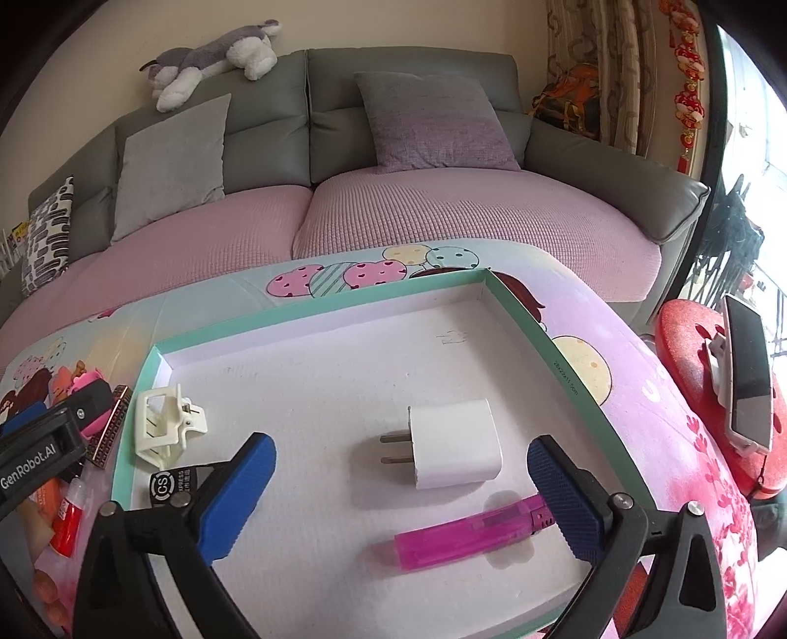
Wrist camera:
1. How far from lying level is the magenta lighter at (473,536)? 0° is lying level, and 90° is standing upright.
2°
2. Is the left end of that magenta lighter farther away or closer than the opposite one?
closer
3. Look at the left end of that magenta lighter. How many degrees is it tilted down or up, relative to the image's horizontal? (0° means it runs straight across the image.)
17° down
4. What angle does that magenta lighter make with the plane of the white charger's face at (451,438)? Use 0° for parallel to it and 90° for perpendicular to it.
2°
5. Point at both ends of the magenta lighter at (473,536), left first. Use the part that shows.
(394,555) and (550,507)
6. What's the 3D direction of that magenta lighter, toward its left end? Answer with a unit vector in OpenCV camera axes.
(-0.98, 0.19, -0.09)
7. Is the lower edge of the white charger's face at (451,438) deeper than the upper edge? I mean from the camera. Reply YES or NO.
NO
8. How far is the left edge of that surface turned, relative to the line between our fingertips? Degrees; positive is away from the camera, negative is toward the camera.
2
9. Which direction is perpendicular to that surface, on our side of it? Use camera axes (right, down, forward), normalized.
(-0.05, -0.74, -0.67)
